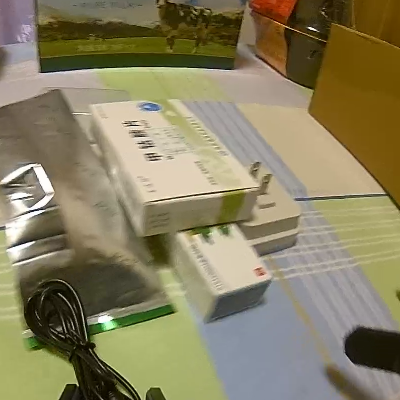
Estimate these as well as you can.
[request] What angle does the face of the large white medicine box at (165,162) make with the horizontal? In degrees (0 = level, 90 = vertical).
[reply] 1 degree
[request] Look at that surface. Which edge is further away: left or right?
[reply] right
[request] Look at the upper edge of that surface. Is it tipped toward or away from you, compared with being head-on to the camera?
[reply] away
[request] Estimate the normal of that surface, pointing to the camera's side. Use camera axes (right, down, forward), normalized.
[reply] (0.19, -0.76, -0.62)
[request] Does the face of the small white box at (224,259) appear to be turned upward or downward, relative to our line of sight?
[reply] up
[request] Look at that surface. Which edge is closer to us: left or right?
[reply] left
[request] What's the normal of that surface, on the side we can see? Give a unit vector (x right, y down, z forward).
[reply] (0.22, -0.75, -0.62)
